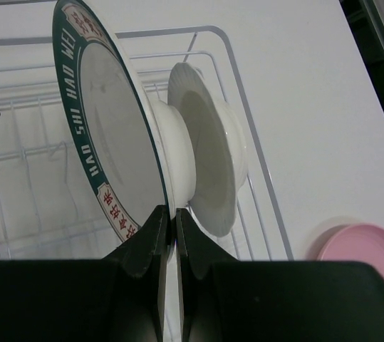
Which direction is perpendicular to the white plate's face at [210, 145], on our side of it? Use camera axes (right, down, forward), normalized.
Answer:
[-0.91, 0.27, -0.30]
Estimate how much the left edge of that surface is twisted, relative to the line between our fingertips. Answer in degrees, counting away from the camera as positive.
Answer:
69
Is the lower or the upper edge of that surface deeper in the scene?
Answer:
The lower edge
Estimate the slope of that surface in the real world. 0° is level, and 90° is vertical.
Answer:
86°
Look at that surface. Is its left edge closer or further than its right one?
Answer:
Further
